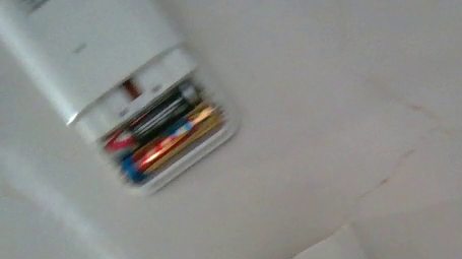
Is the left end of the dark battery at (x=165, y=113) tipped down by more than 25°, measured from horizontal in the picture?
yes

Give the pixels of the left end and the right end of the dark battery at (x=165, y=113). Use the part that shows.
(x=134, y=138) and (x=196, y=88)

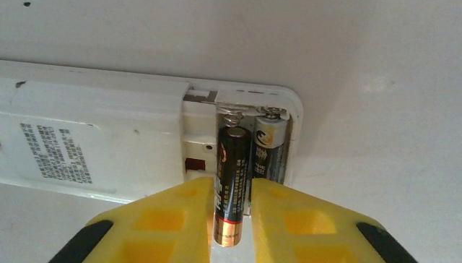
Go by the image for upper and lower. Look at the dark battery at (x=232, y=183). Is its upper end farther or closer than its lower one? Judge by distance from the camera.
closer

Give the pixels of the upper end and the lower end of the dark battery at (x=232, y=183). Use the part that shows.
(x=237, y=126) and (x=225, y=246)

